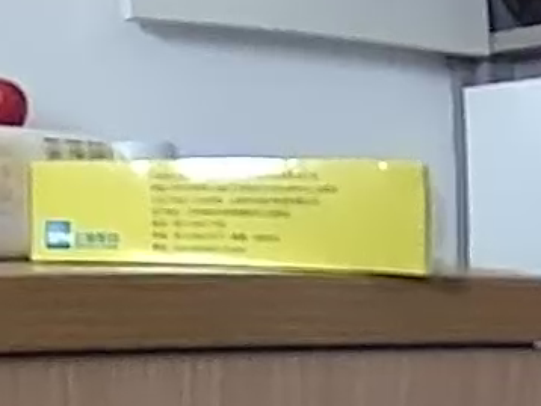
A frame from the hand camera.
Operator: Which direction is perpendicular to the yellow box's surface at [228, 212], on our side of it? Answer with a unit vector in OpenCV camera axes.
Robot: (-0.26, -0.05, -0.96)
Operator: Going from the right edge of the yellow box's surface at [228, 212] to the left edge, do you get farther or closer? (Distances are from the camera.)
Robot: farther
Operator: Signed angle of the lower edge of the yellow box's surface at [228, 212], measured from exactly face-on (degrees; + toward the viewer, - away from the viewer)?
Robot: 2
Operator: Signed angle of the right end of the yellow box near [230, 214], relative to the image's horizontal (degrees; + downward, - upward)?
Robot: 1
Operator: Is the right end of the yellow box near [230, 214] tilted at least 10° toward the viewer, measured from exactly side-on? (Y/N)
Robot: Y
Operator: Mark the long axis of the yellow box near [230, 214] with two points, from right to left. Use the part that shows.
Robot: [429, 222] and [29, 212]
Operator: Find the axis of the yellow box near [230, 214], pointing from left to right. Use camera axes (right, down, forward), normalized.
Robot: (0.96, 0.01, -0.27)
